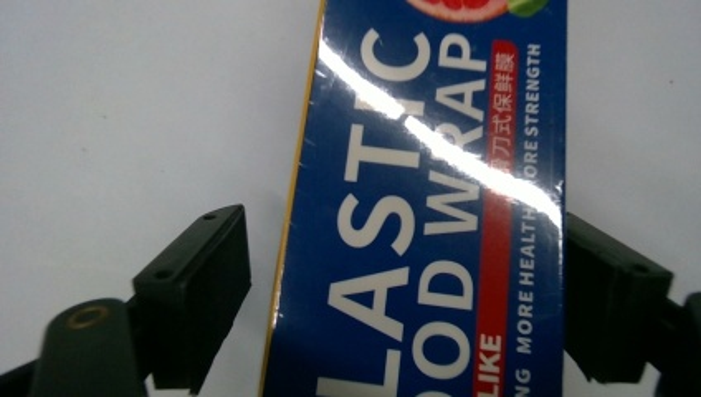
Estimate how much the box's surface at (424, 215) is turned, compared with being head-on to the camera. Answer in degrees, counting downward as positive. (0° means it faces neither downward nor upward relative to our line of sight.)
-9
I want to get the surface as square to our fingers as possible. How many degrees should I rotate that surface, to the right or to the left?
Turn it 2 degrees right.
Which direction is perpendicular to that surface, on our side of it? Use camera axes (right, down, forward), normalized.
x=-0.03, y=-0.20, z=-0.98
